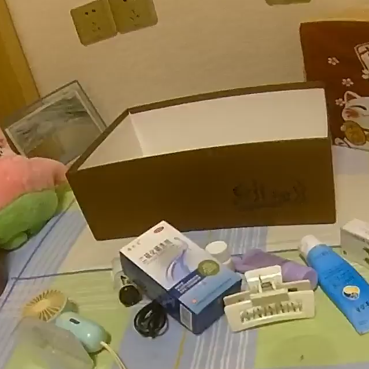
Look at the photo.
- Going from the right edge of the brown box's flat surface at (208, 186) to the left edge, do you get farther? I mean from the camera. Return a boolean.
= true
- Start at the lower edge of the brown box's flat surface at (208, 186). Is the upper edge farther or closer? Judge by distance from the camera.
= closer
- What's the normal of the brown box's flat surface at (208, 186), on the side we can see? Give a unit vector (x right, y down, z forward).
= [-0.23, 0.52, -0.82]
